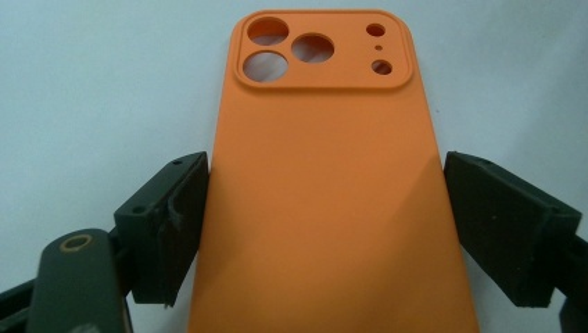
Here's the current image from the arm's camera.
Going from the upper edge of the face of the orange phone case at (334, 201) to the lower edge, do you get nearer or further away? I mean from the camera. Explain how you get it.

Normal (right, down, forward): [-0.02, -0.43, -0.90]
Result: Nearer.

